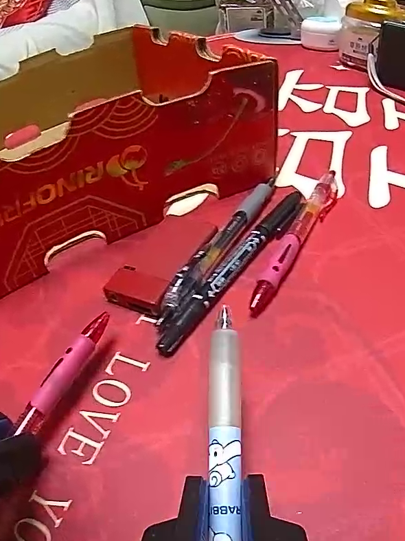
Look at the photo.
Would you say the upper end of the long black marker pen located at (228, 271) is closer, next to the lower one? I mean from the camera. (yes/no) No.
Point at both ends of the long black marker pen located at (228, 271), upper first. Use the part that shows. (301, 194) and (157, 351)
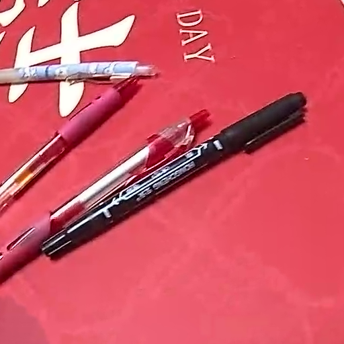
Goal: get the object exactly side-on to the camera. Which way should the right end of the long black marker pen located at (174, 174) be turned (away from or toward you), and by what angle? Turn it toward me by 11°.
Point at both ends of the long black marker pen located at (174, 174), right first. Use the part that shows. (306, 100) and (43, 253)
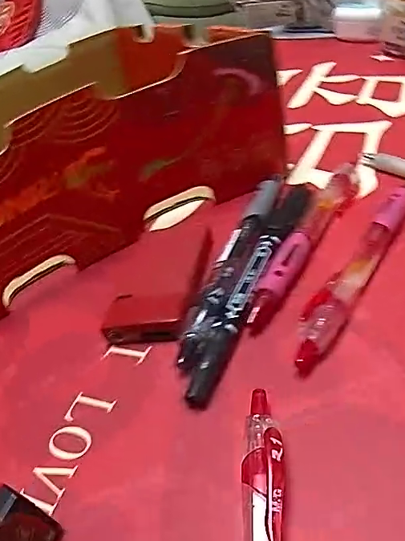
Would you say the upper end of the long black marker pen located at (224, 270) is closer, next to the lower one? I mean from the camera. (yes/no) No.
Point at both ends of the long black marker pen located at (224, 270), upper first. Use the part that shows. (278, 177) and (175, 367)
